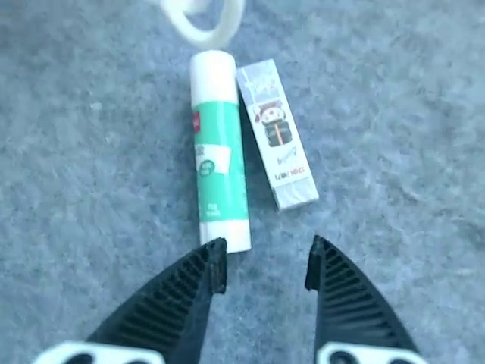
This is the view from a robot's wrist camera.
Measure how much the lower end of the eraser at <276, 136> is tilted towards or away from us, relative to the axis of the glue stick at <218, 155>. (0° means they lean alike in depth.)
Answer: Towards us by 4°
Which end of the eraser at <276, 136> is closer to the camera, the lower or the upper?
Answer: The lower end
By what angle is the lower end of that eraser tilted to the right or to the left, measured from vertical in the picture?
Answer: To the right by 17°
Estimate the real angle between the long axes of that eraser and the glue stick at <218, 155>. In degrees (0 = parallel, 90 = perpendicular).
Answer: 13°
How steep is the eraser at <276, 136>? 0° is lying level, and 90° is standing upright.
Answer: 0°
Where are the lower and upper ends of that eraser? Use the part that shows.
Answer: <298, 205> and <254, 62>
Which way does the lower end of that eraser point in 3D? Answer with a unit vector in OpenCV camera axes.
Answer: [0.27, 0.95, -0.18]
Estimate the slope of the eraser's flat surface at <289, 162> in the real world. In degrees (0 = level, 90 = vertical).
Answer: 4°
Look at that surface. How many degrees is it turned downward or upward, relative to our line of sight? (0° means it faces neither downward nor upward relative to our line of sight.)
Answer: Upward by 10°
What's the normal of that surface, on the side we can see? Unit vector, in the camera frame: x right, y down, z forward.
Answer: [-0.08, -0.12, -0.99]
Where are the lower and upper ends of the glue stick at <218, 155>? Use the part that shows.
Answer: <225, 253> and <211, 51>
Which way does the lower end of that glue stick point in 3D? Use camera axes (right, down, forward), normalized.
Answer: [0.08, 0.99, -0.10]
